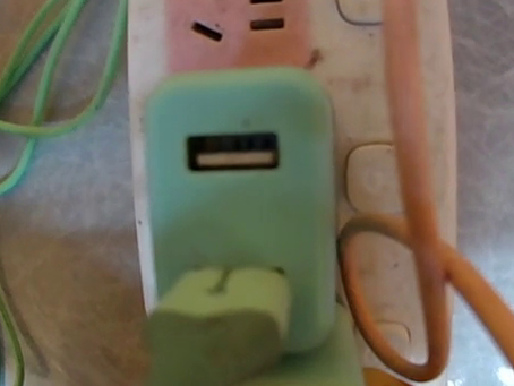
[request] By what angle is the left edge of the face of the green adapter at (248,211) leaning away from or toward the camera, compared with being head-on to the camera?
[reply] 1 degree toward
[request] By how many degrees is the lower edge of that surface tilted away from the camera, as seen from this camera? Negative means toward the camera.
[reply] 7
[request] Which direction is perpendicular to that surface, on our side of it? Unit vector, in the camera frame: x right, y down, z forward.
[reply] [0.03, 0.08, -1.00]
